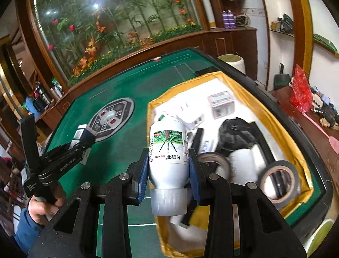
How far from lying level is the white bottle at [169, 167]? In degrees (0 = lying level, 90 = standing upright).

18 degrees.

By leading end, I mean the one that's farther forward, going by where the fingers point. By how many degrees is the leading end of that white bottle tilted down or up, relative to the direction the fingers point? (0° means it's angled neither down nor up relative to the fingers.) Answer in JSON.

{"direction": "up", "degrees": 49}

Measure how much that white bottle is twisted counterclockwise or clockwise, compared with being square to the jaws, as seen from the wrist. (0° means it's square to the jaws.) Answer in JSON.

{"direction": "clockwise", "degrees": 3}

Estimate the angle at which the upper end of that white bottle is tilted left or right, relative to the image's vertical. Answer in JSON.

{"direction": "right", "degrees": 2}

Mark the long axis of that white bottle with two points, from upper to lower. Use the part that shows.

[171, 119] and [167, 216]

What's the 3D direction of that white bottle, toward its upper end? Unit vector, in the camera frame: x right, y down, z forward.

x=0.03, y=-0.92, z=0.38

